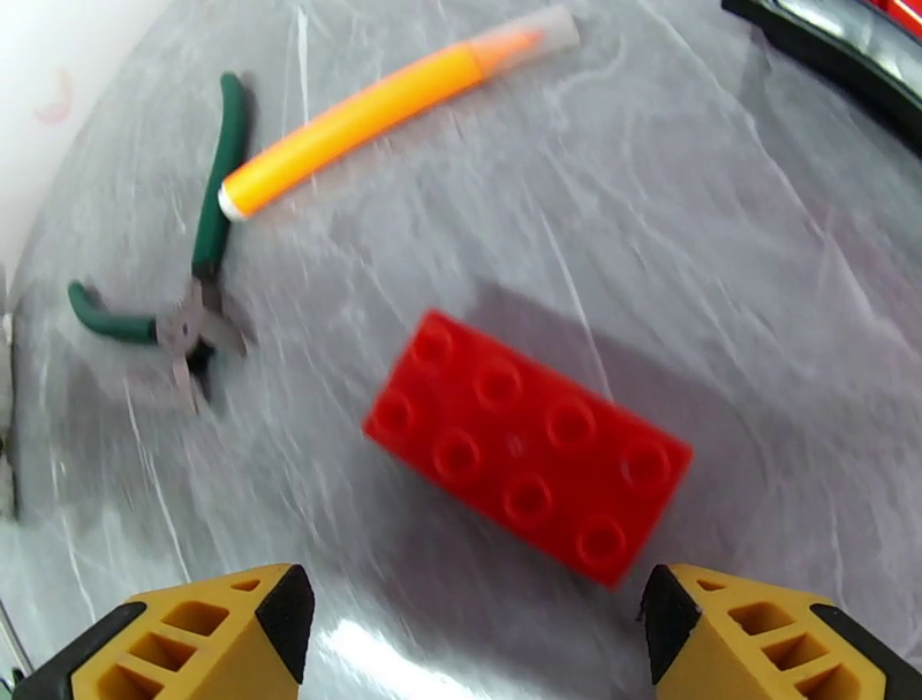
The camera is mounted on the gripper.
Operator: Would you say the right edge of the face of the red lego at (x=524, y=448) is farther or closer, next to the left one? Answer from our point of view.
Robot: closer
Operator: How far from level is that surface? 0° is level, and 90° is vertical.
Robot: 1°
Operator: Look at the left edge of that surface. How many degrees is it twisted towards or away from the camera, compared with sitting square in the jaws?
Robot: 16° away
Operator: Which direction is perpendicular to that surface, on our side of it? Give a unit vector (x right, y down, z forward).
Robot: x=-0.31, y=-0.21, z=-0.93
